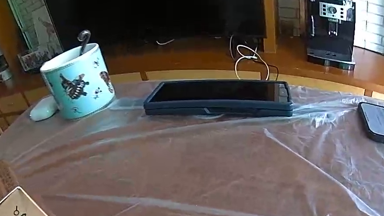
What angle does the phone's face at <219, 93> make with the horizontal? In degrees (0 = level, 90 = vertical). 3°.
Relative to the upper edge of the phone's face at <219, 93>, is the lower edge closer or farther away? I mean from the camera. Closer.
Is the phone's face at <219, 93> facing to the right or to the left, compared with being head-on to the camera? Left.
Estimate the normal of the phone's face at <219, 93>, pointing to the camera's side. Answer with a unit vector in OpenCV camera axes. x=-0.14, y=-0.88, z=-0.46
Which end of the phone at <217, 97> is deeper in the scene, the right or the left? Left.
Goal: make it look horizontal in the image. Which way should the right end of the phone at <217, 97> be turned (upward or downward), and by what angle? Turn it 1° up.
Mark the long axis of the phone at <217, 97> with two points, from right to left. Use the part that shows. <292, 101> and <143, 99>
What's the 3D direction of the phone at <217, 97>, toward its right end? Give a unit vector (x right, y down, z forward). x=0.96, y=0.00, z=-0.28
